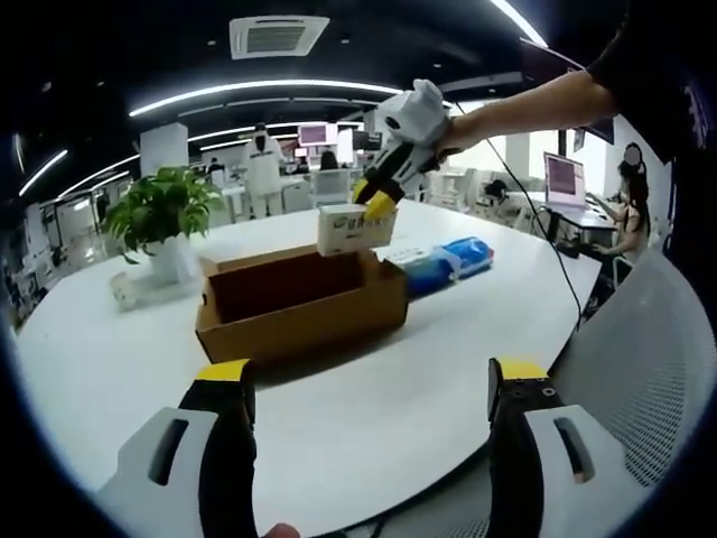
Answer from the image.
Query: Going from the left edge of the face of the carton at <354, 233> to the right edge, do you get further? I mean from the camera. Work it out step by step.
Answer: Normal (right, down, forward): [0.50, 0.52, -0.69]
Result: yes
